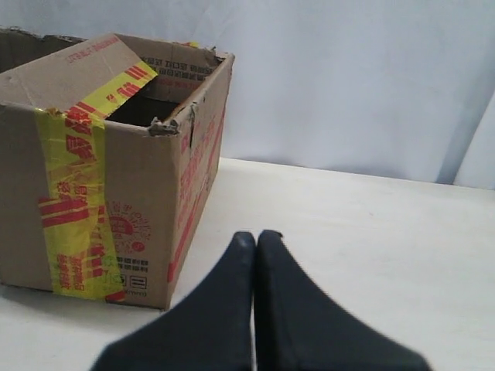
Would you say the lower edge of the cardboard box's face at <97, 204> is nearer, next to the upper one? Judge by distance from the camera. no
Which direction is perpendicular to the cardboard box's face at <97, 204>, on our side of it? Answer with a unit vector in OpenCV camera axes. [-0.06, 0.53, -0.85]
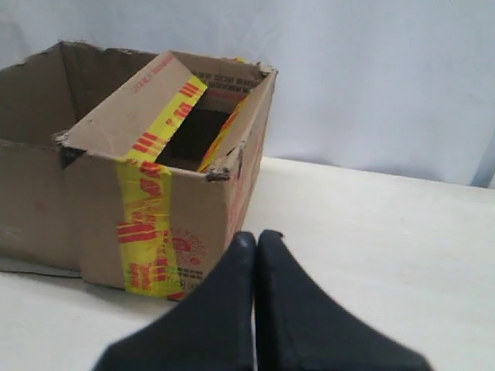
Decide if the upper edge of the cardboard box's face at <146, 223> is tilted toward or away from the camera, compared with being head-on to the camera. toward the camera
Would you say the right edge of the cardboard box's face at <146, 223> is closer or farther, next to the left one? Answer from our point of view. closer
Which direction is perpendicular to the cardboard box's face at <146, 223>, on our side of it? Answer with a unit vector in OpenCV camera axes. [-0.17, 0.59, -0.79]
